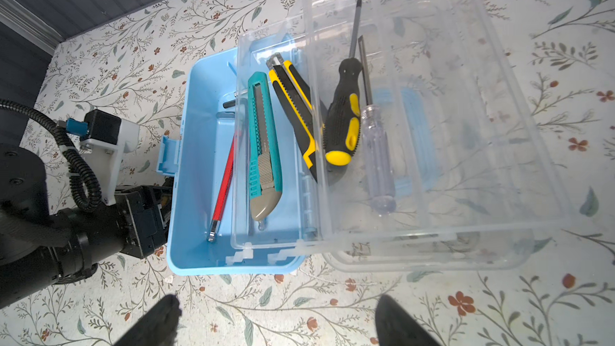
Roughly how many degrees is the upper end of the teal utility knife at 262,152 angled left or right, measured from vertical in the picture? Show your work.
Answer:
Ends: upper 257,71; lower 267,229
Result: Left by 4°
